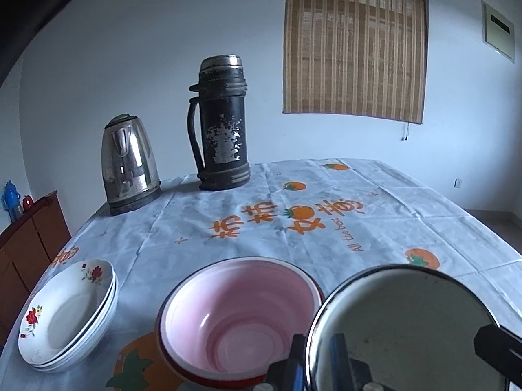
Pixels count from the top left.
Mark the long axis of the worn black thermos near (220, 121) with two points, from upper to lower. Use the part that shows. (224, 54) and (222, 190)
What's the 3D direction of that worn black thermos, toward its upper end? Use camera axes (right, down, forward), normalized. (-0.02, -0.94, -0.33)
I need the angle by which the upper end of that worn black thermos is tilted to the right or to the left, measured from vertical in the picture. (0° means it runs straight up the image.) To the right by 1 degree.
